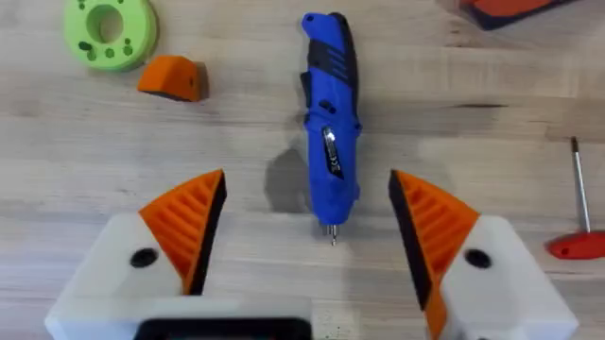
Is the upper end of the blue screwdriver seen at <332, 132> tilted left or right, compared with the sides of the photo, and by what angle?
Left by 1 degree.
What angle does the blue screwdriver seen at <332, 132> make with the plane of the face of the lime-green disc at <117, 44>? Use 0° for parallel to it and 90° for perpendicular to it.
2 degrees.
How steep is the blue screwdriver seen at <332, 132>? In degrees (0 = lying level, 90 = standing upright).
3 degrees.
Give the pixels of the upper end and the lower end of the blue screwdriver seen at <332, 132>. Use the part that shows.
<331, 12> and <333, 245>
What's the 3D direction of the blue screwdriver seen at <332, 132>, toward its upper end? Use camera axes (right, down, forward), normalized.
[-0.01, -1.00, -0.06]
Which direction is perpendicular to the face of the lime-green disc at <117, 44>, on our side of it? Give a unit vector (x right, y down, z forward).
[-0.06, 0.10, -0.99]
